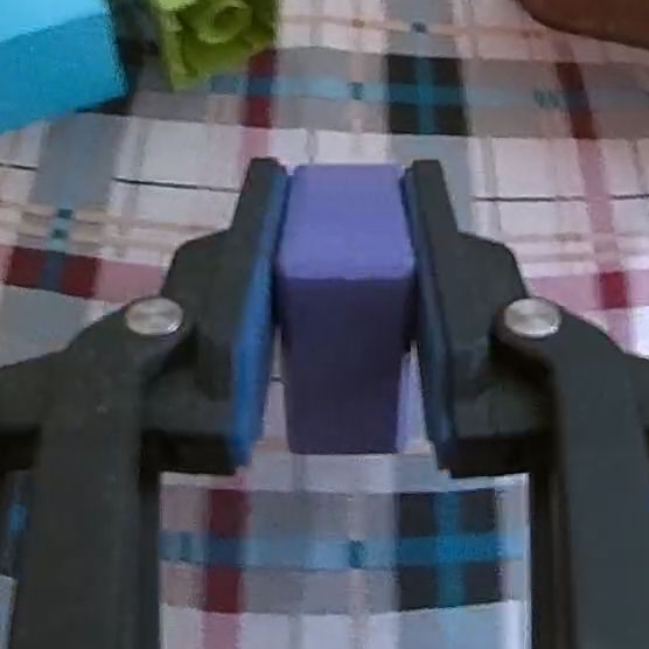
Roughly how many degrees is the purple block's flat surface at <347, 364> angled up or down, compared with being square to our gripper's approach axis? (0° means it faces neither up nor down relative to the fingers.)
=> Down by 4 deg
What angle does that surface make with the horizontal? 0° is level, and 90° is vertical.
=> 62 deg
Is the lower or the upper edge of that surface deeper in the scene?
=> The lower edge
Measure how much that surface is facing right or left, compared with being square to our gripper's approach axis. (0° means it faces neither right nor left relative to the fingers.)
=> Right by 1 deg
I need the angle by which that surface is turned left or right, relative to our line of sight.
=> Right by 3 deg
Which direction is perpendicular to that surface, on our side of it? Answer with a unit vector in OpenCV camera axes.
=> x=0.01, y=0.71, z=-0.71
